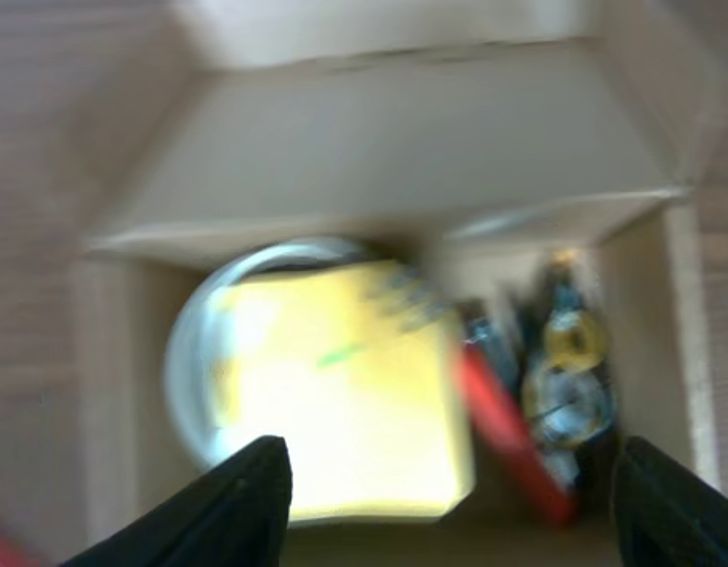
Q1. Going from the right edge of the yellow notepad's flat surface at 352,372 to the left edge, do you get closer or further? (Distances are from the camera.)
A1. further

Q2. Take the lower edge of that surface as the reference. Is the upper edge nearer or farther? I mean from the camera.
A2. farther

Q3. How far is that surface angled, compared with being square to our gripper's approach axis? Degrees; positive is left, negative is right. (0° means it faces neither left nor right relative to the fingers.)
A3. 2

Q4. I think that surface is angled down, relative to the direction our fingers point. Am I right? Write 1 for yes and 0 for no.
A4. 0

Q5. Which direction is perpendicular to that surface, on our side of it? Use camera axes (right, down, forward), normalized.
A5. (-0.18, -0.30, -0.94)

